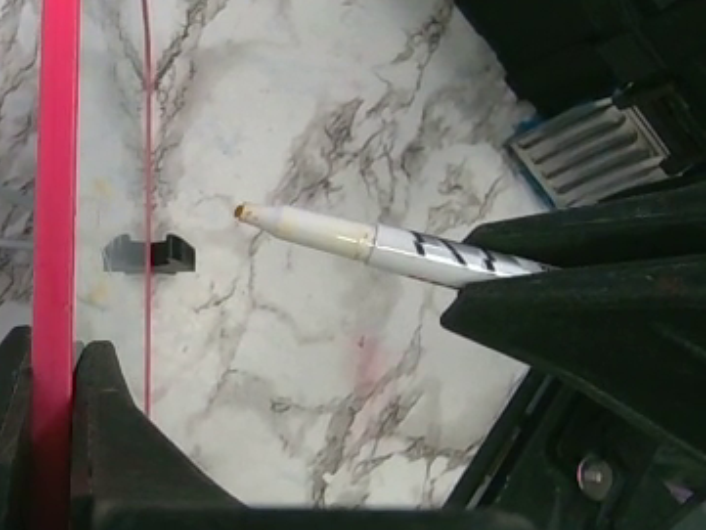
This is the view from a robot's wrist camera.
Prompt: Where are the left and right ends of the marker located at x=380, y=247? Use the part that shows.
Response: x=235, y=212 and x=545, y=286

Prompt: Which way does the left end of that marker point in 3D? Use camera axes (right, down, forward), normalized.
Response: [-0.96, -0.25, -0.11]

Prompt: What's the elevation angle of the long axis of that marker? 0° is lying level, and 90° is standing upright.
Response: 29°

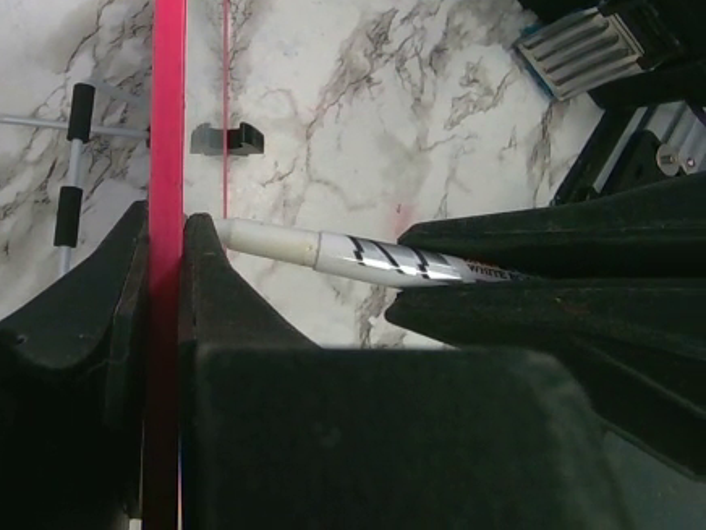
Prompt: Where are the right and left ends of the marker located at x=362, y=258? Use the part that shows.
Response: x=529, y=284 and x=213, y=235

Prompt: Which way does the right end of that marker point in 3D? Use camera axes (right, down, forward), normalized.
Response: [0.98, 0.14, 0.11]

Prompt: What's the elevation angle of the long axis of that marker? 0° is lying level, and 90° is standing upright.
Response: 28°

